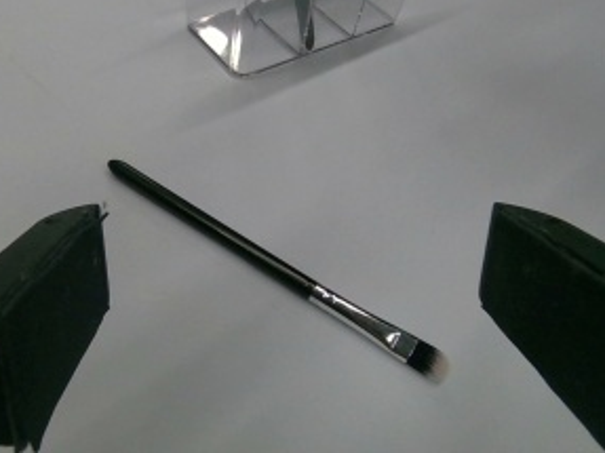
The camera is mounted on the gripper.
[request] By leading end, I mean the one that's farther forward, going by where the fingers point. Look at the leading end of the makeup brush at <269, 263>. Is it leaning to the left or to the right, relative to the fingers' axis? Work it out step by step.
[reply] Ends: left <108, 162>; right <446, 373>
Axis, right to left (right, down, forward): x=-0.86, y=-0.50, z=0.11
Fingers: x=-0.11, y=-0.37, z=0.92
Result: To the left
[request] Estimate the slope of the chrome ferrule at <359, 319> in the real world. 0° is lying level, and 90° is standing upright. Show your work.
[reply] Ends: left <310, 289>; right <413, 351>
Axis, right to left (right, down, forward): x=-0.86, y=-0.49, z=0.12
Up: x=0.20, y=-0.55, z=-0.81
Result: 0°
